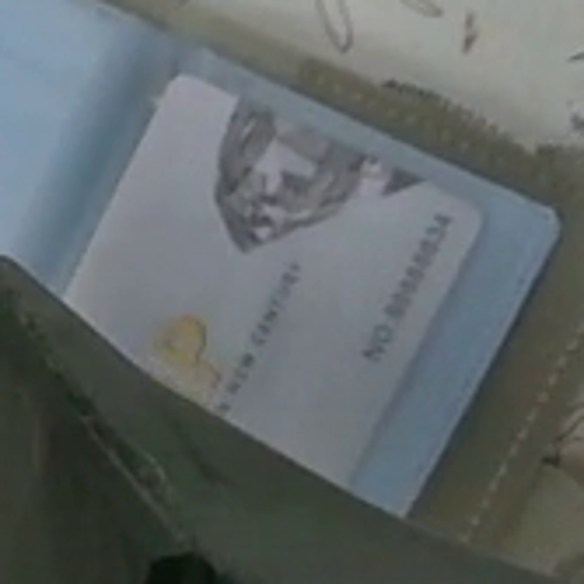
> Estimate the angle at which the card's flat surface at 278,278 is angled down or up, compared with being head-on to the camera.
Up by 4°.
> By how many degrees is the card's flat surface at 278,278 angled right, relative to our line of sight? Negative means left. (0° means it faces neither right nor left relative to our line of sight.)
-14
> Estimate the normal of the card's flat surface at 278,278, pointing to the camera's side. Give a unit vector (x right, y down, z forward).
[-0.23, -0.06, -0.97]
